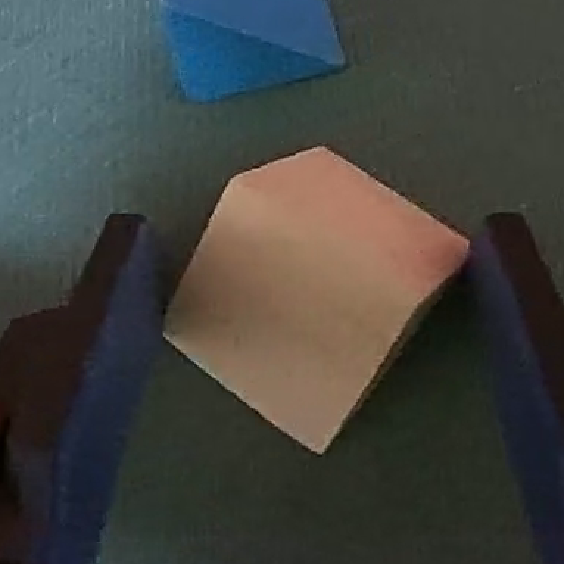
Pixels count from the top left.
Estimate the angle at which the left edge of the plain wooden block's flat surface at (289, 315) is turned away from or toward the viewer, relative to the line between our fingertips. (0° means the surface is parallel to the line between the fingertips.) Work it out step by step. Normal (right, down, forward): x=-0.44, y=0.23, z=-0.87
Line between the fingertips: x=1.00, y=0.01, z=-0.03
Result: away by 24°
